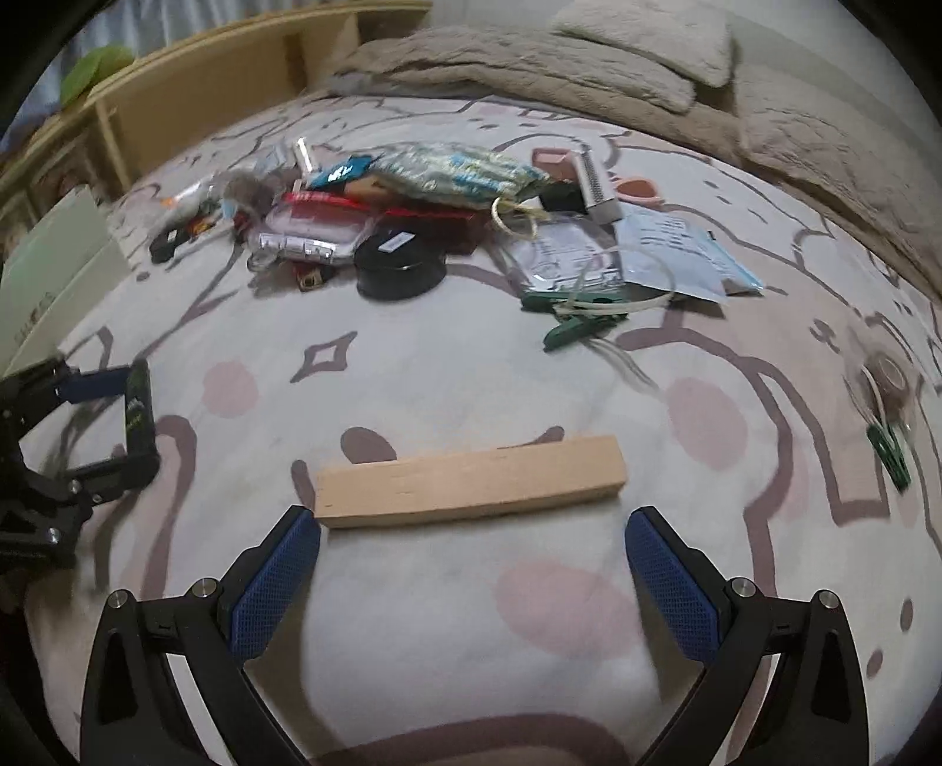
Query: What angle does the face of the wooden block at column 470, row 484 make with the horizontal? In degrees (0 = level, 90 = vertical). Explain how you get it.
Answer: Normal (right, down, forward): [-0.01, -0.57, -0.82]
Up: [-0.02, -0.63, -0.77]
Result: 5 deg.
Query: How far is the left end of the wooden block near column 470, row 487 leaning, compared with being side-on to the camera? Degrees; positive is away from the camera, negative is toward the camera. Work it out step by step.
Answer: Ends: left column 313, row 500; right column 625, row 463
Axis, right to left (right, down, forward): [-0.99, 0.10, -0.06]
Result: -2
